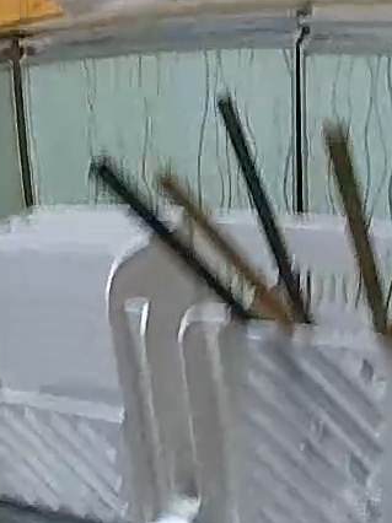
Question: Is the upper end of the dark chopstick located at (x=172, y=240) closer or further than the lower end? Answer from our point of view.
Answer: Closer.

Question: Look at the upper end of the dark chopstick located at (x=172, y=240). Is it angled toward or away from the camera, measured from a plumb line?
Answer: Toward.

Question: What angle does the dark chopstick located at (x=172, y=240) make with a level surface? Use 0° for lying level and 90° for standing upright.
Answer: 53°.

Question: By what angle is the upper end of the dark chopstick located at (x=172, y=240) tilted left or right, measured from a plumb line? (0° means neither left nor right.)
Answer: 36° left.

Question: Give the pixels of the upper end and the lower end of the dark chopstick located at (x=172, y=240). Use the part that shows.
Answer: (x=95, y=161) and (x=249, y=320)

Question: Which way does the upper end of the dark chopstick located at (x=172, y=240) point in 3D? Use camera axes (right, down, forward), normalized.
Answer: x=-0.63, y=-0.66, z=-0.42

